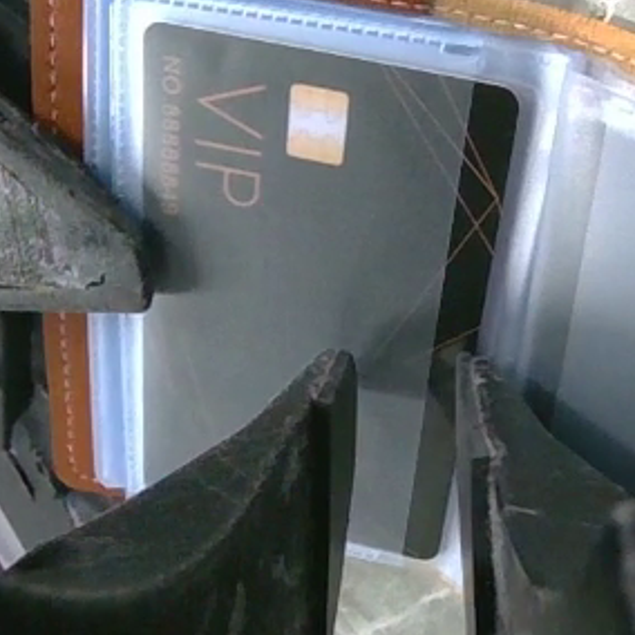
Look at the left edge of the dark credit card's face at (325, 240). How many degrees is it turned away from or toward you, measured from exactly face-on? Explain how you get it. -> Normal (right, down, forward): x=-0.29, y=0.45, z=-0.84
Result: Away from me by 18 deg.
